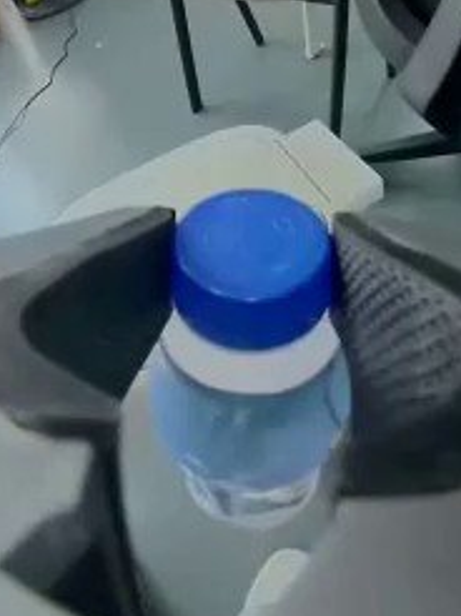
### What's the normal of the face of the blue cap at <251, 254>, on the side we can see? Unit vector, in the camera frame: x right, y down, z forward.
(-0.06, -0.27, -0.96)

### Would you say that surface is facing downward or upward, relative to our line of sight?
upward

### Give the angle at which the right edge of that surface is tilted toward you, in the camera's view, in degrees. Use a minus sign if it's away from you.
1

